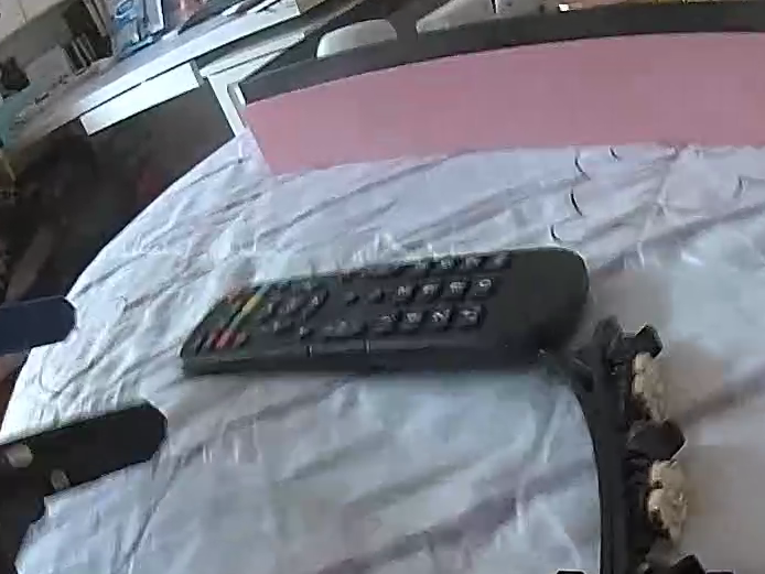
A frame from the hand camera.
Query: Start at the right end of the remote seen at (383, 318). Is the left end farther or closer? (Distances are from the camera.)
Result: farther
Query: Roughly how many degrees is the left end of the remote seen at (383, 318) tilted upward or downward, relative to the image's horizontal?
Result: downward by 5°
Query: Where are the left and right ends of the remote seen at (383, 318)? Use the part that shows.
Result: (179, 340) and (590, 305)
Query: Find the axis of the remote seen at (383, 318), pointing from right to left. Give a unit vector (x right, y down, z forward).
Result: [-0.83, 0.08, 0.56]
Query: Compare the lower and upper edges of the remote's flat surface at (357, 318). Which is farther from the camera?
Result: the upper edge
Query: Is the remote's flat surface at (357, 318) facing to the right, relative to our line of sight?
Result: no
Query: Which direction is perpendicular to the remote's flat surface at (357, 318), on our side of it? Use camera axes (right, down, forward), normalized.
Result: [-0.42, -0.77, -0.48]
